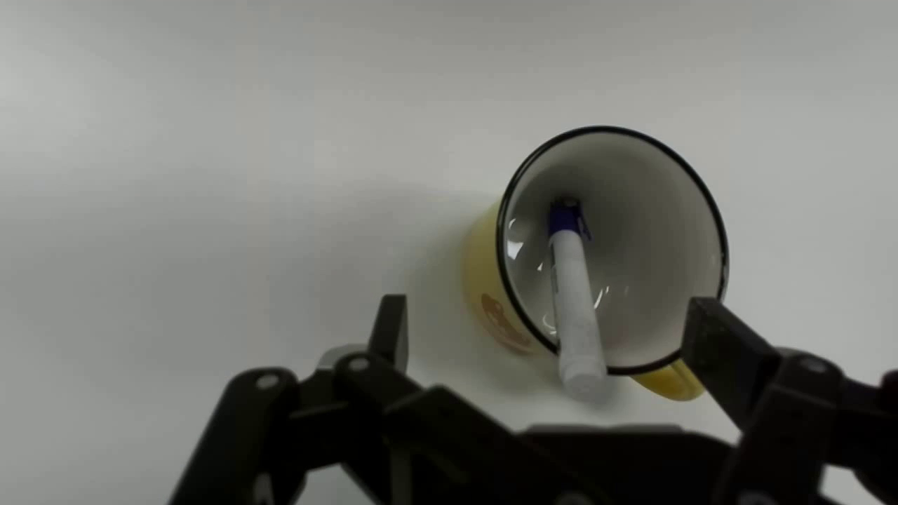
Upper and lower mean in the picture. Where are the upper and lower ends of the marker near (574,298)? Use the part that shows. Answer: (563,201) and (585,400)
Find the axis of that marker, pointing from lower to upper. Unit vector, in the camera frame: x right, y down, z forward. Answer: x=0.14, y=-0.53, z=0.84
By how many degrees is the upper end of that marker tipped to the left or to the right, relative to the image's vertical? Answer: To the left by 6 degrees
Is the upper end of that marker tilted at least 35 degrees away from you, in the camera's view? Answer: Yes
